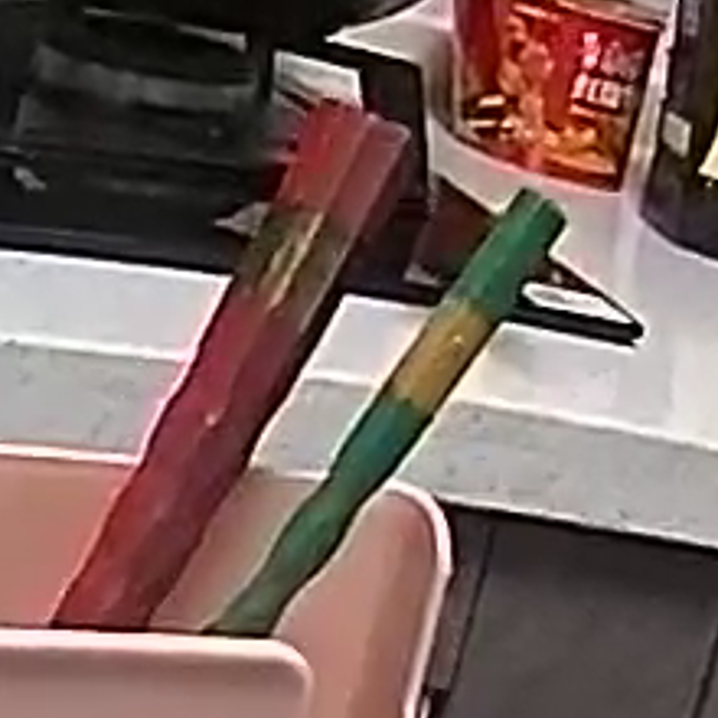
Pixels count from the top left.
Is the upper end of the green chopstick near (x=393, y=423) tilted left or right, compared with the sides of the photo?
Right

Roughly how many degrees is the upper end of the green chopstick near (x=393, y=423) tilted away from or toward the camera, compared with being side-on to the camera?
Toward the camera by 2°

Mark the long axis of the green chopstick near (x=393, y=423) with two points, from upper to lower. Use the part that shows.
(x=551, y=196) and (x=226, y=648)

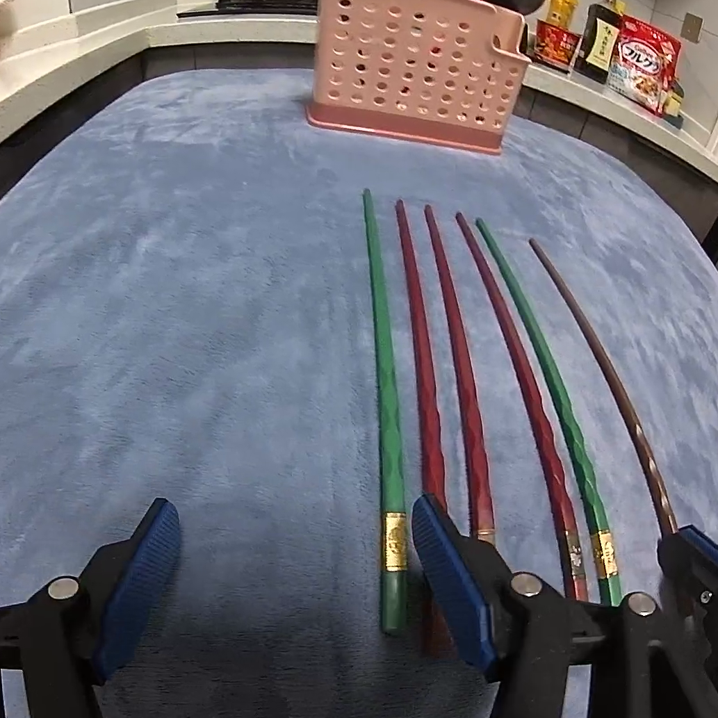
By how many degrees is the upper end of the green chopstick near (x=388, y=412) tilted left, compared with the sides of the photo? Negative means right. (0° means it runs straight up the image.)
3

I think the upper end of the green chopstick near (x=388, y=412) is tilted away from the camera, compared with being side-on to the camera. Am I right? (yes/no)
Yes

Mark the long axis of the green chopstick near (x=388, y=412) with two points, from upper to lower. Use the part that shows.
(x=366, y=189) and (x=393, y=635)

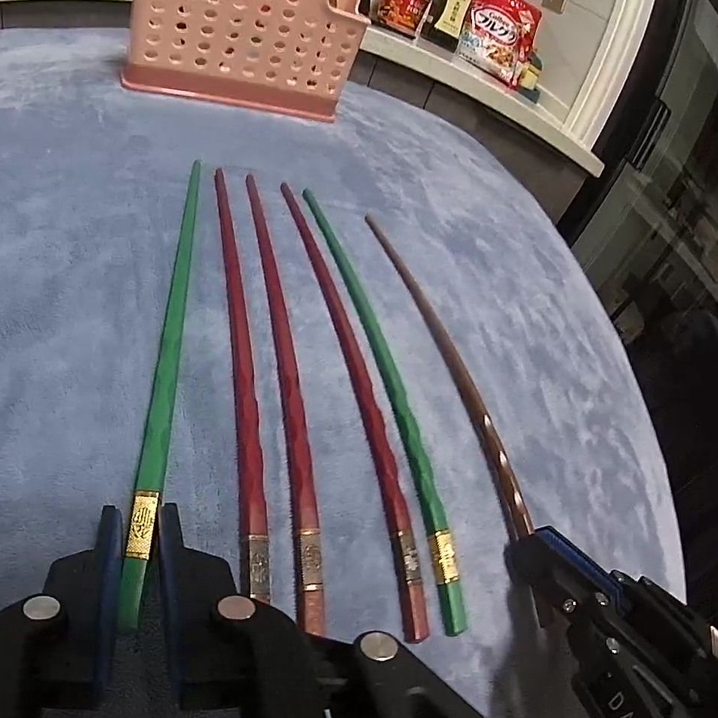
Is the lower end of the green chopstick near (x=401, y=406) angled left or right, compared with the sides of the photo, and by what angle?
Right by 19°

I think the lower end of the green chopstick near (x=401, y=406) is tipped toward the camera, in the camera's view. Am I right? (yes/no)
Yes

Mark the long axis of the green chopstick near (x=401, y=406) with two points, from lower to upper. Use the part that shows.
(x=456, y=634) and (x=305, y=189)

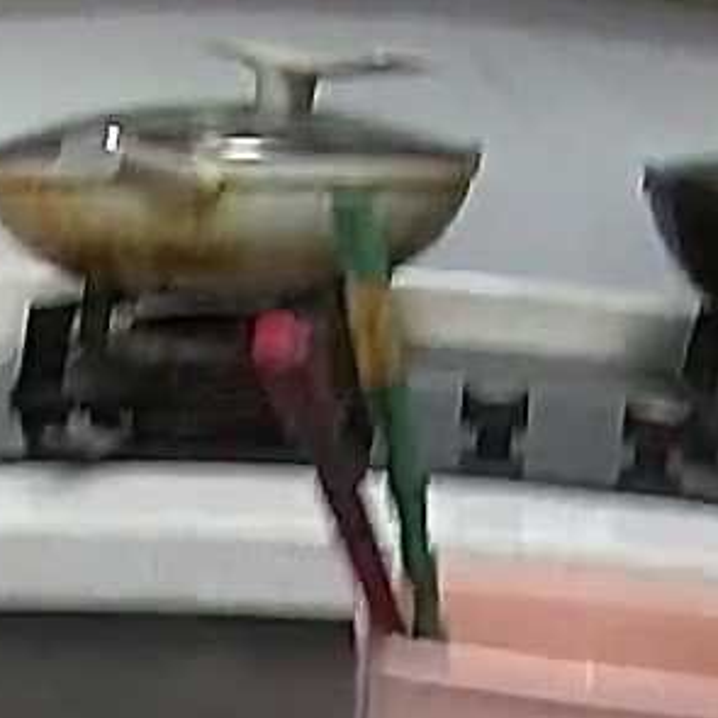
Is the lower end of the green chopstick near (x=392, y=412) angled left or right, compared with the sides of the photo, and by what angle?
Right by 11°

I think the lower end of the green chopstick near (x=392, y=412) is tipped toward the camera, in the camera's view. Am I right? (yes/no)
No

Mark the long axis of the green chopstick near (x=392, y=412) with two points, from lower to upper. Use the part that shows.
(x=433, y=637) and (x=346, y=190)

